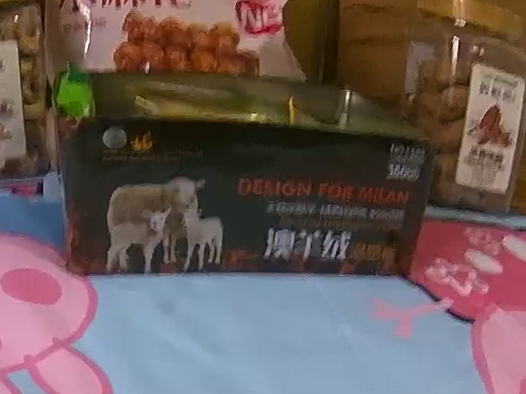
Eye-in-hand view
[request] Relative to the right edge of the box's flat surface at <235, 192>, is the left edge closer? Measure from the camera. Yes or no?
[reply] yes
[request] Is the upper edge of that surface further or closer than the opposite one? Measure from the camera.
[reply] closer
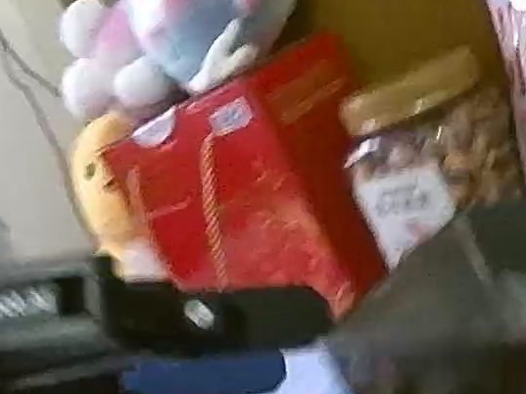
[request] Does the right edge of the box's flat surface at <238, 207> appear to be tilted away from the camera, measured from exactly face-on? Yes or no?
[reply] no
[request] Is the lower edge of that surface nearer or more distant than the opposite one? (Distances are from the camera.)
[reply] more distant
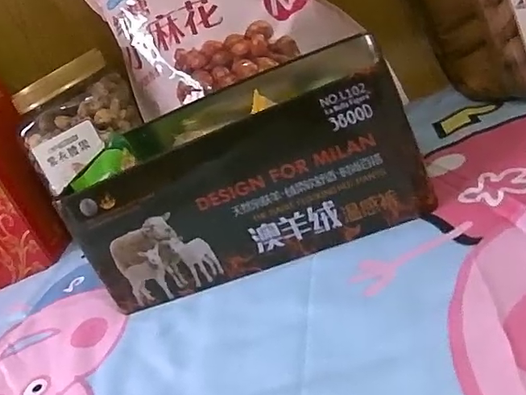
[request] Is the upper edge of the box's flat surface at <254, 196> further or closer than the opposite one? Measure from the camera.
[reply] closer
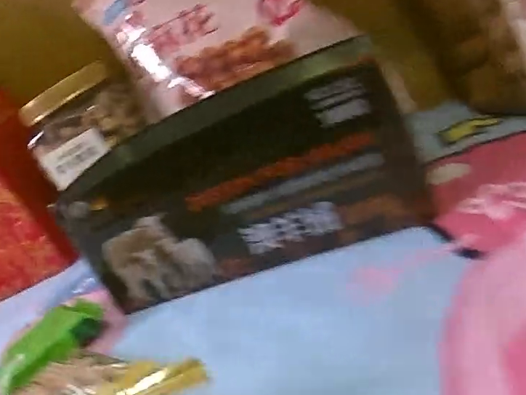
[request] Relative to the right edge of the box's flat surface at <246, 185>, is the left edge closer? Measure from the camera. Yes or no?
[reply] no
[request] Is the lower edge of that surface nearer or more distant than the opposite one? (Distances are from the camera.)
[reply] more distant
